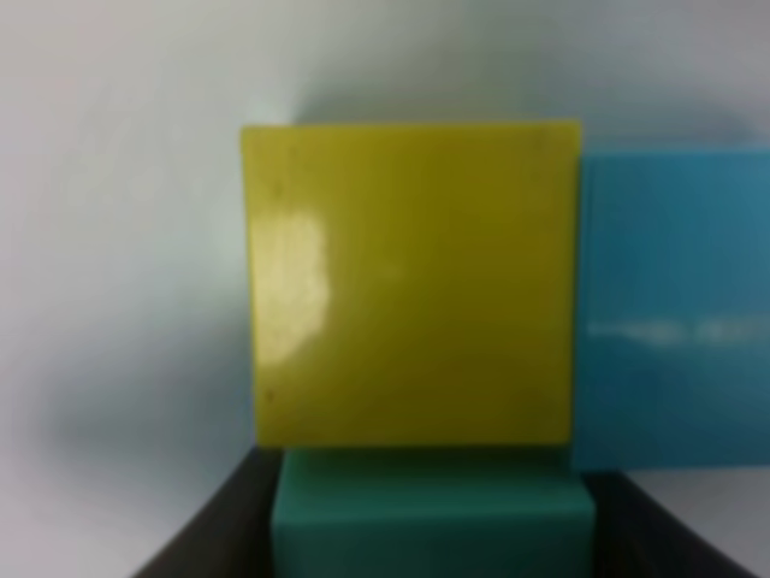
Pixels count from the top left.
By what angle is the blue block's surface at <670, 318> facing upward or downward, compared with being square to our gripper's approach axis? 13 deg upward
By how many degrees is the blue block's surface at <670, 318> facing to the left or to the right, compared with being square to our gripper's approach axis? 3 deg to the left
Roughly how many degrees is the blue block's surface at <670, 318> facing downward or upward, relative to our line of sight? 13 deg downward
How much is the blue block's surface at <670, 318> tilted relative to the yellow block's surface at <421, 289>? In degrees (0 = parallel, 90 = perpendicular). 1 deg
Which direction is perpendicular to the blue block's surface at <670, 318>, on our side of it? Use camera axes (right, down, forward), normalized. x=-0.02, y=0.17, z=-0.98
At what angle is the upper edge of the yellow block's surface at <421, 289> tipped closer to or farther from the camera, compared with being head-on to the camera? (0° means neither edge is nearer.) 10 deg closer to the camera
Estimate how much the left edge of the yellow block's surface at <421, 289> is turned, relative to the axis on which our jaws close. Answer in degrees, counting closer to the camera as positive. -2
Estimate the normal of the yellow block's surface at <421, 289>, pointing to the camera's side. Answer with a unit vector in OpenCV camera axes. x=-0.01, y=0.17, z=-0.99
